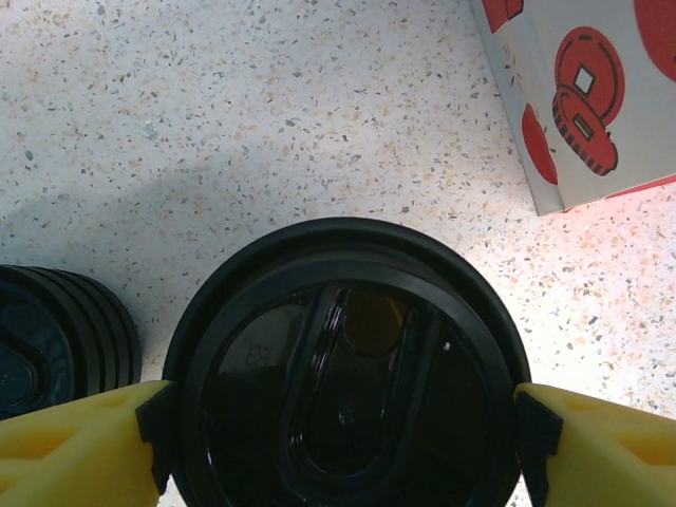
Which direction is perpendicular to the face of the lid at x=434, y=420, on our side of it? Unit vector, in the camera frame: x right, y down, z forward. [-0.01, 0.06, -1.00]
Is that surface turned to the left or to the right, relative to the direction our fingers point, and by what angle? To the right by 1 degree
